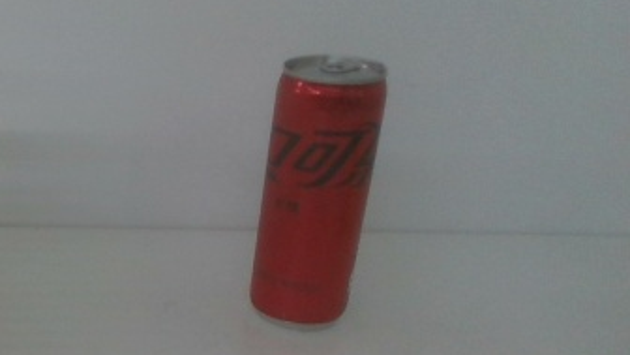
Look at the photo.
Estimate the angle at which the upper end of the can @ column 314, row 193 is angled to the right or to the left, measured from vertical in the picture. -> 10° right.
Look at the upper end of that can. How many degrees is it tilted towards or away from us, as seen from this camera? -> 26° towards.
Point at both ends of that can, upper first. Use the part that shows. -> column 339, row 57 and column 292, row 322
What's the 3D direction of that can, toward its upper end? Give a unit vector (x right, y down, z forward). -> x=0.13, y=-0.90, z=-0.41
